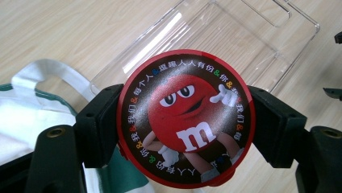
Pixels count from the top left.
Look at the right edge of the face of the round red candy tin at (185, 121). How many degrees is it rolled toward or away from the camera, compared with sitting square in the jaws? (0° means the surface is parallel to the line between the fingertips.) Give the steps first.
Normal (right, down, forward): [0.01, -0.08, -1.00]
Line between the fingertips: [1.00, 0.00, 0.00]
Result: 0°

